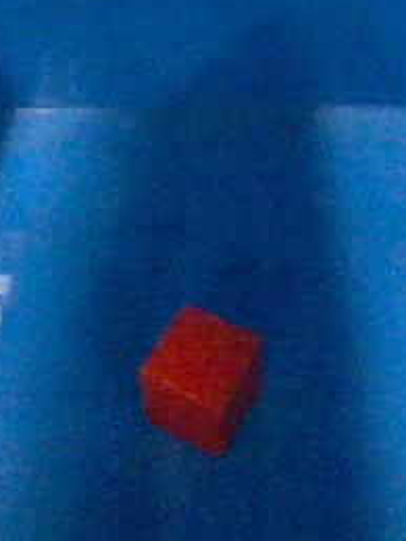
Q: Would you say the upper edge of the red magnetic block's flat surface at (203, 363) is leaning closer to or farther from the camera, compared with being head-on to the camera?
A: Farther.
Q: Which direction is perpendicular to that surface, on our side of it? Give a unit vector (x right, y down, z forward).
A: x=0.01, y=-0.58, z=-0.81
